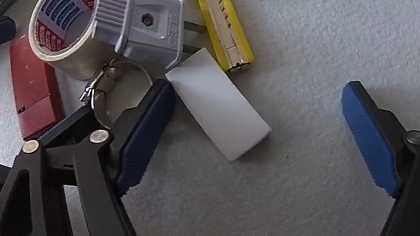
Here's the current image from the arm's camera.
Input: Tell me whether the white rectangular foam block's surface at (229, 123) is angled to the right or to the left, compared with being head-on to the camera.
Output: Left
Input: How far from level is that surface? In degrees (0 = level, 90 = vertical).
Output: 13°
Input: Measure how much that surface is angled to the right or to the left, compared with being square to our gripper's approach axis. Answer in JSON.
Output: {"direction": "left", "degrees": 3}
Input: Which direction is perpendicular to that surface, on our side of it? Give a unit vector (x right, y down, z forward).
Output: (-0.22, 0.10, -0.97)
